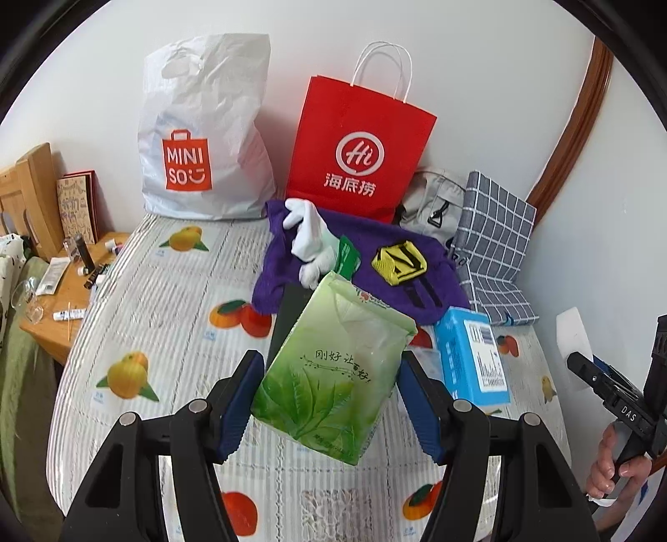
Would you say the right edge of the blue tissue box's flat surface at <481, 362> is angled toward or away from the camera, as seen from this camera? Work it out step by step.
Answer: Normal (right, down, forward): [0.26, -0.67, -0.70]
Result: away
